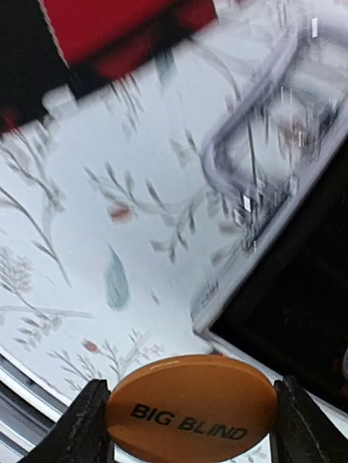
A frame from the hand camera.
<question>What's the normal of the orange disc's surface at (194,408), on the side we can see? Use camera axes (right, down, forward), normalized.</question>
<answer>(0.04, 0.35, -0.94)</answer>
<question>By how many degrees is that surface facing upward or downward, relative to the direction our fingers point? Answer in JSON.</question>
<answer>{"direction": "up", "degrees": 6}</answer>
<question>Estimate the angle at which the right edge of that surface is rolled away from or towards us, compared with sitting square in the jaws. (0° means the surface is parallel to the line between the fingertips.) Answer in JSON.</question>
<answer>{"direction": "away", "degrees": 4}</answer>
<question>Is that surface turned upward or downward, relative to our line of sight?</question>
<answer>Down</answer>
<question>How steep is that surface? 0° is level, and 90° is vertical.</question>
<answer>14°</answer>
